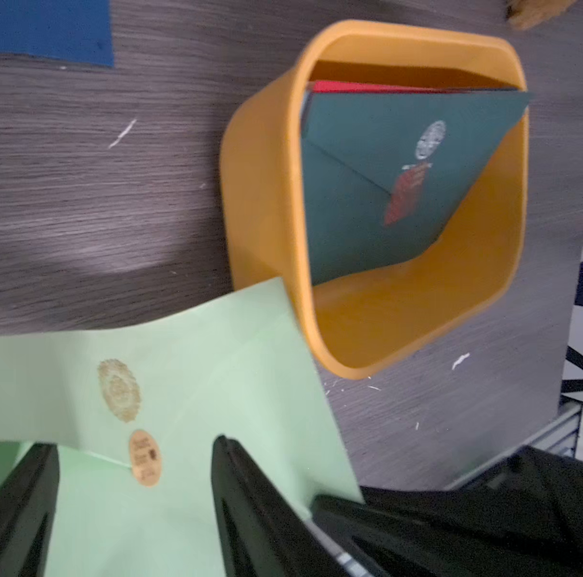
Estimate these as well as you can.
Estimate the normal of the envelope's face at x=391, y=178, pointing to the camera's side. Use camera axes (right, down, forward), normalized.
(0.68, 0.51, -0.52)

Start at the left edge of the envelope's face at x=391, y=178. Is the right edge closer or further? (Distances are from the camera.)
Further.

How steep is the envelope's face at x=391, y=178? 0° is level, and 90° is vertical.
21°.

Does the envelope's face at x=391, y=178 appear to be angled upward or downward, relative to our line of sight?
Down.

